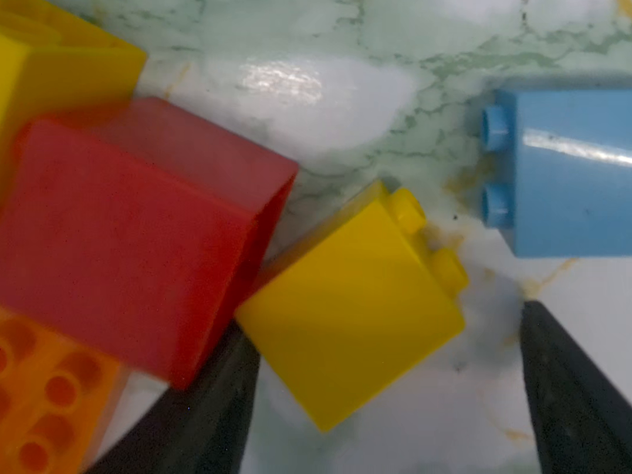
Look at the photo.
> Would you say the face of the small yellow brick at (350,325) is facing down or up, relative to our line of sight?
Down.
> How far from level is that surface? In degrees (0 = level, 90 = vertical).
2°.
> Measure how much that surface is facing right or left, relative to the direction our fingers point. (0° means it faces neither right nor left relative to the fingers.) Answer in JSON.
{"direction": "left", "degrees": 2}
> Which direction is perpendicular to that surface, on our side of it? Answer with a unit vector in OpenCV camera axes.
[-0.18, 0.40, -0.90]
